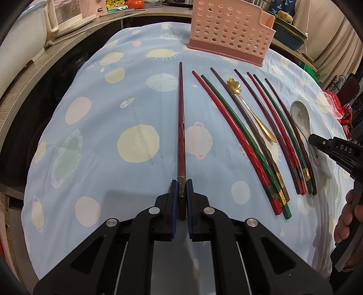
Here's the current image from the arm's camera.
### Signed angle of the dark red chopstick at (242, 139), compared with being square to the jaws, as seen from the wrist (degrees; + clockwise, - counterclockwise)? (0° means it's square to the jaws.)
-28

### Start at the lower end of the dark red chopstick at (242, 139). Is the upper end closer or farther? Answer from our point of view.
Farther.

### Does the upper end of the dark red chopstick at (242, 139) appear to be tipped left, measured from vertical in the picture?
Yep.

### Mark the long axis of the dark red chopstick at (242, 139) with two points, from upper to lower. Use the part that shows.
(192, 71) and (279, 214)

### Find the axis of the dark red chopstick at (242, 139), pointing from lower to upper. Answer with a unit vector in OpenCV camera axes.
x=-0.38, y=-0.84, z=0.39

